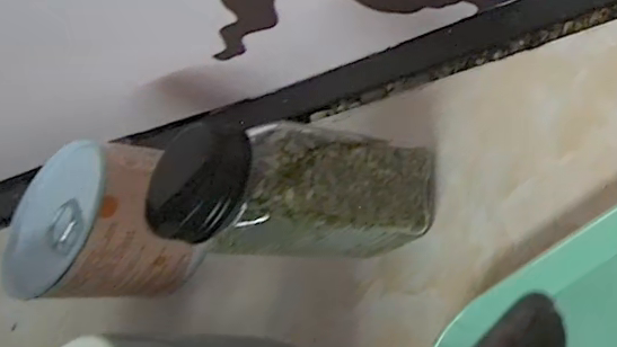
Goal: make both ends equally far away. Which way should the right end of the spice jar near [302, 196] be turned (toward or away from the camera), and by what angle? turn it 31 deg toward the camera
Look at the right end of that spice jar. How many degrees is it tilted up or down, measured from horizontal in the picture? 3 deg down
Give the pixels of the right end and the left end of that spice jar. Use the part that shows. [435, 204] and [147, 186]
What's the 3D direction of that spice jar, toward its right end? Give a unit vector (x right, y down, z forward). x=0.85, y=0.16, z=0.50
